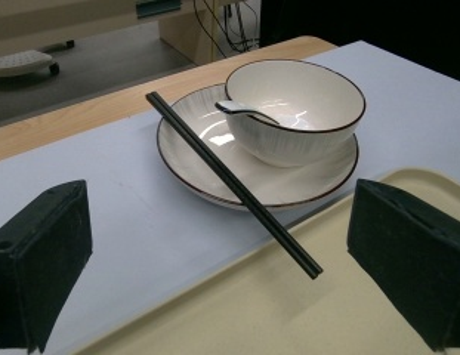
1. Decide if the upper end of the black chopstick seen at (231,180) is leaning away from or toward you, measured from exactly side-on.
away
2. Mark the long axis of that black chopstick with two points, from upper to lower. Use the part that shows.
(149,93) and (318,274)
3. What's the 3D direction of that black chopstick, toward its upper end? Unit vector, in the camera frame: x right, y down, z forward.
[-0.57, -0.62, 0.54]
